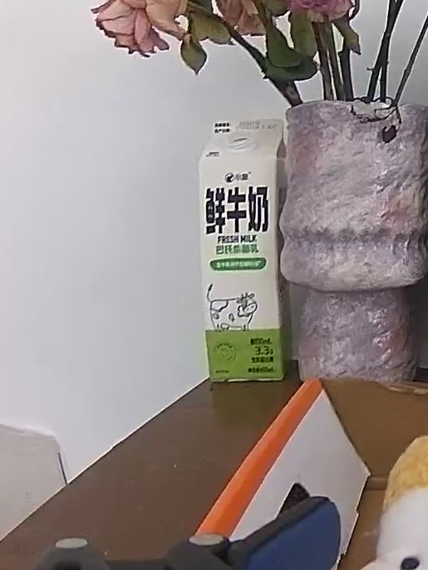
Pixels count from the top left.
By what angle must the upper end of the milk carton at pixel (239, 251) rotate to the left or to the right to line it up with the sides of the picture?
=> turn it 1° right
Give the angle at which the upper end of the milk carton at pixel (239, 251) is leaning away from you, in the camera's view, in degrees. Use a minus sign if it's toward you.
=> -7
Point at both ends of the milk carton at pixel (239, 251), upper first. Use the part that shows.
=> (241, 120) and (247, 381)
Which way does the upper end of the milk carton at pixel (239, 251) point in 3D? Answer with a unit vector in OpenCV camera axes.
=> (-0.06, -0.99, -0.16)
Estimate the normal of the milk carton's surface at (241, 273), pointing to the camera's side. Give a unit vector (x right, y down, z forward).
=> (-0.28, 0.18, -0.94)
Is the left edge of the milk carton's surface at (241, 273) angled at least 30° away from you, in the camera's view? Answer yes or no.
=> no
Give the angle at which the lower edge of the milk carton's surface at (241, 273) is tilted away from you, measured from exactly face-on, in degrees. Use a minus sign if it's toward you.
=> 9
